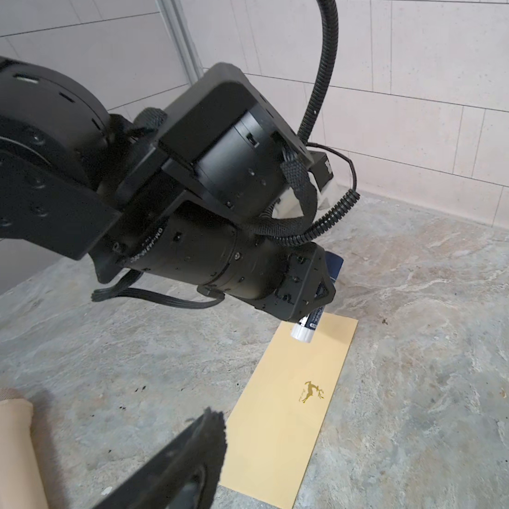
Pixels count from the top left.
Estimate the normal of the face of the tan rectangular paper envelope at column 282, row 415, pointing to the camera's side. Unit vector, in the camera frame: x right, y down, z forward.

[-0.26, -0.73, -0.63]

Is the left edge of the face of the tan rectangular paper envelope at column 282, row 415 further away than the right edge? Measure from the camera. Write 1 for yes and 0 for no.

1

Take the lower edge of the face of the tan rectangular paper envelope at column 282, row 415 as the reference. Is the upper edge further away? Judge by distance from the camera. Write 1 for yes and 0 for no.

1

